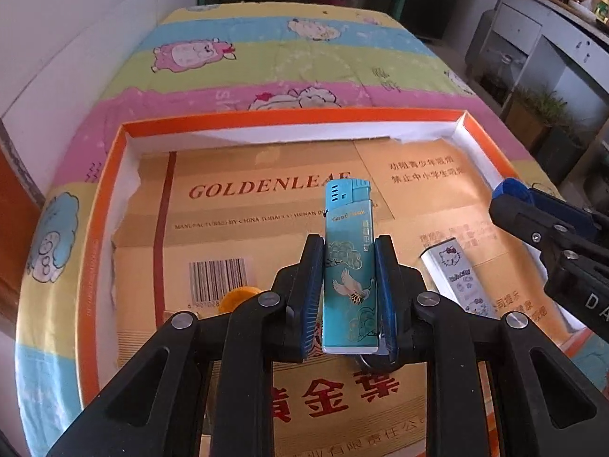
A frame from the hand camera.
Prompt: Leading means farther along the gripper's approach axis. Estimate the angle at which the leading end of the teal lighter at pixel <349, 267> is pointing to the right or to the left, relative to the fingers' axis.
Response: 0°

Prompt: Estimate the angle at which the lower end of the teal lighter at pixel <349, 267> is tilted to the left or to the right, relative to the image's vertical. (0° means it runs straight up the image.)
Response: 0°

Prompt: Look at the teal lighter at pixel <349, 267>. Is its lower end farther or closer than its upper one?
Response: Closer

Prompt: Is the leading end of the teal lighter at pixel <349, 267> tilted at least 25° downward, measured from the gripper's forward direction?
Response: No

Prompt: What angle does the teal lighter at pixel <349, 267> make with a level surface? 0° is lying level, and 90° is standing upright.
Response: 5°

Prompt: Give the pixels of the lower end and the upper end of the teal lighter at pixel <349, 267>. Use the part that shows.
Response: <348, 354> and <349, 178>

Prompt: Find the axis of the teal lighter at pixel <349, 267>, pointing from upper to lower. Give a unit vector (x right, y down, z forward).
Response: (-0.09, 0.87, -0.48)

